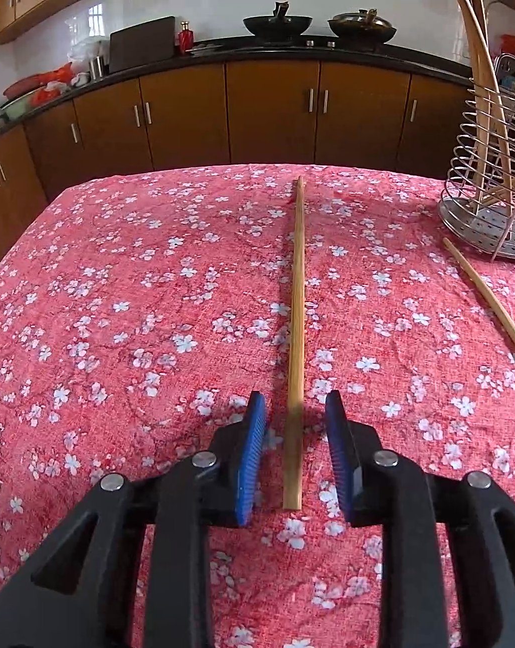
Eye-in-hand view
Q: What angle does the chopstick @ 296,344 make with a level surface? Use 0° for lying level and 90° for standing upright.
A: 0 degrees
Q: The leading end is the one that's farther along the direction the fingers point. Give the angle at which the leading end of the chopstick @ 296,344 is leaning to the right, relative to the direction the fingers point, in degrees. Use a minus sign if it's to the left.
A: 2
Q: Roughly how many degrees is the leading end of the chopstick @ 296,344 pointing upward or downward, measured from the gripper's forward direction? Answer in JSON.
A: {"direction": "up", "degrees": 36}
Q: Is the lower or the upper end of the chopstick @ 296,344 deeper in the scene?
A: upper
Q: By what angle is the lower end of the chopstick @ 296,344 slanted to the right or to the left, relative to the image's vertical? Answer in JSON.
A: {"direction": "left", "degrees": 2}
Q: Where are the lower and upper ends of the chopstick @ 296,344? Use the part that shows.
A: 291,510 and 301,177
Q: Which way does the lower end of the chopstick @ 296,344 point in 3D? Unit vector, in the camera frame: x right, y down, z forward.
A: x=-0.10, y=0.78, z=-0.61
